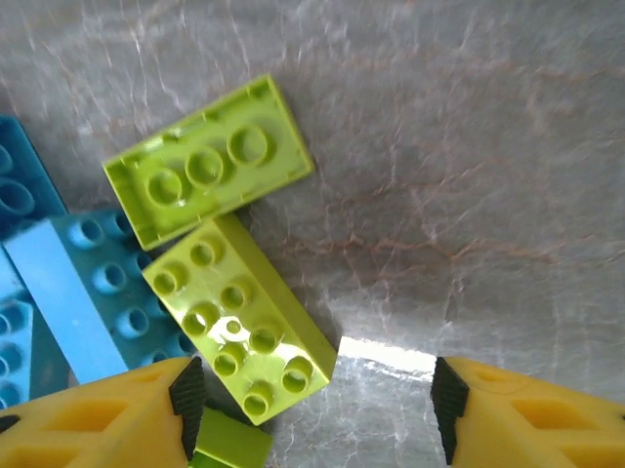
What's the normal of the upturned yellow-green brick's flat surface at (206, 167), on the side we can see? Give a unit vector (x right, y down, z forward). x=-0.18, y=0.16, z=-0.97
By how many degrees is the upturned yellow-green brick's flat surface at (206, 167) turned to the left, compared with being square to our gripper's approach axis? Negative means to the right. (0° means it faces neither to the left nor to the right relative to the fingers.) 10
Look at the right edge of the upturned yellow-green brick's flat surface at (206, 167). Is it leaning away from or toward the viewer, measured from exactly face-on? toward
